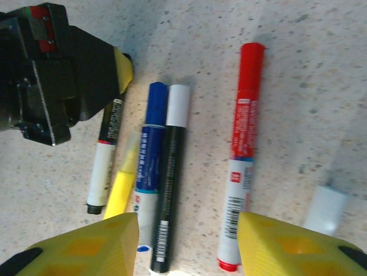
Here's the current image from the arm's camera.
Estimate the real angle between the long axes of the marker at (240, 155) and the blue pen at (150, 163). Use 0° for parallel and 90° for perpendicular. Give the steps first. Ends: upper (254, 42); lower (226, 271)
Axis, lower to upper (right, down, forward): [0.13, -0.99, 0.05]
Other ends: upper (159, 82); lower (141, 251)
Other axis, lower to upper: [0.10, -0.99, 0.08]
Result: 3°
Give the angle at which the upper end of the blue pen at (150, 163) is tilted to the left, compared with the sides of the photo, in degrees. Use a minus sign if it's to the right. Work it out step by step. Ends: upper (159, 82); lower (141, 251)
Result: -6
